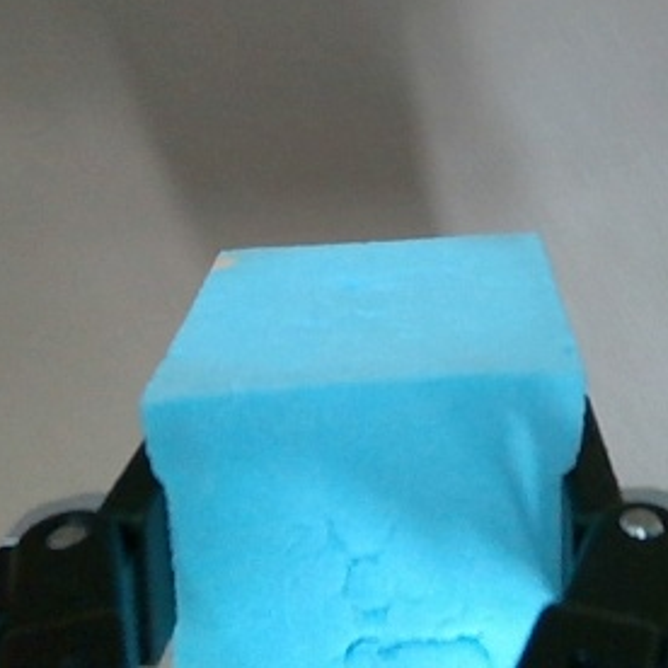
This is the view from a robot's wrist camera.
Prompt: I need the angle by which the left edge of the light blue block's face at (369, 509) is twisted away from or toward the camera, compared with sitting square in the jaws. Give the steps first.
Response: Normal (right, down, forward): (-0.06, 0.35, -0.93)
Line between the fingertips: (0.99, 0.00, -0.11)
Result: 2 degrees toward.

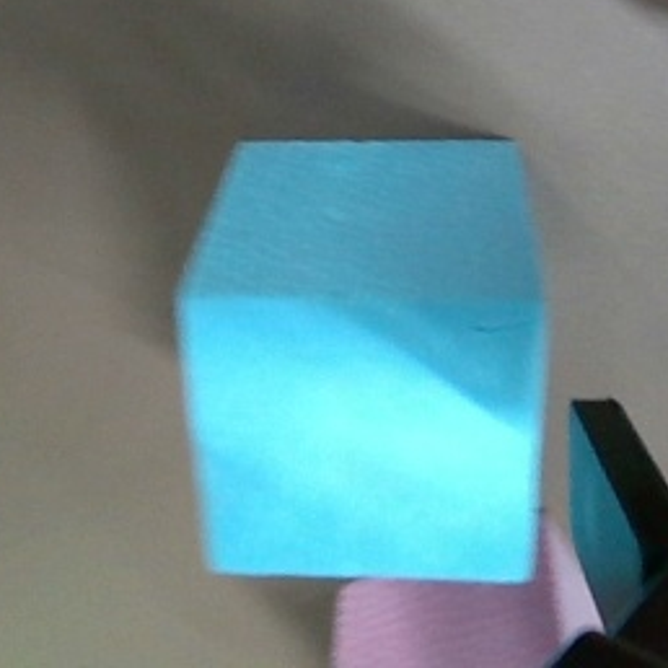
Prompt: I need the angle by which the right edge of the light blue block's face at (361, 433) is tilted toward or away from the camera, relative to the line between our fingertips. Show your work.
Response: Normal (right, down, forward): (-0.08, 0.57, -0.82)
Line between the fingertips: (1.00, -0.01, 0.00)
Result: 5 degrees toward.

